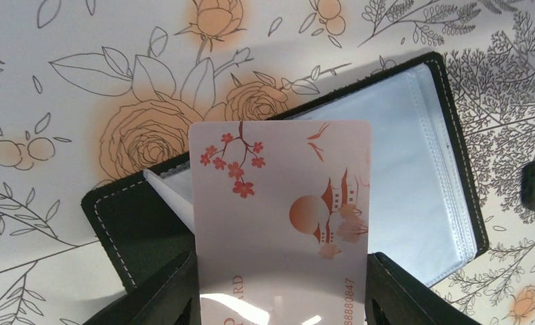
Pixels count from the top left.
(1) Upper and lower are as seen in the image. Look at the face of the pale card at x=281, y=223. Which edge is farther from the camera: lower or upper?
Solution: The lower edge.
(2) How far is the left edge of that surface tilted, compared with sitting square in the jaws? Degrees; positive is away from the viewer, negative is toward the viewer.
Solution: -2
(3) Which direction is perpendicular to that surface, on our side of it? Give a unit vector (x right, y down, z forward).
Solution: (-0.02, 0.16, -0.99)
